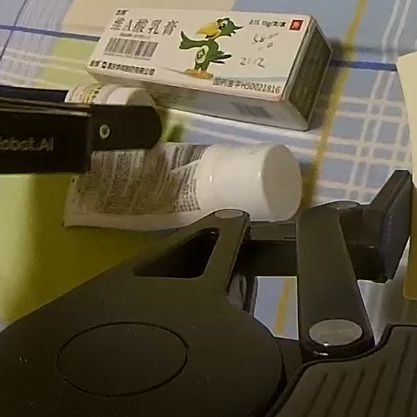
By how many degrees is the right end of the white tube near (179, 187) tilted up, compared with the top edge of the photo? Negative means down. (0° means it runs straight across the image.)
6

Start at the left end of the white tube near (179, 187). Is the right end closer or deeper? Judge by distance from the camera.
closer

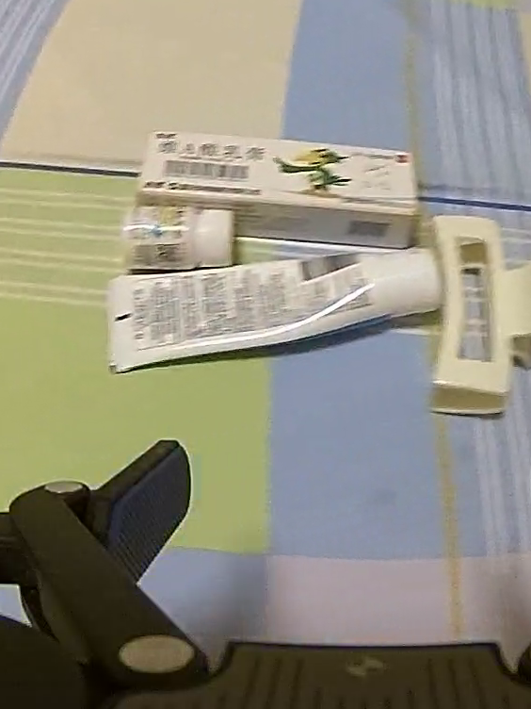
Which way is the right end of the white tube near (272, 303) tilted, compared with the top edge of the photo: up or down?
up

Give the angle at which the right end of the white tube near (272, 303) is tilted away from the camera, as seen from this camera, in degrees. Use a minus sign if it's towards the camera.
-4

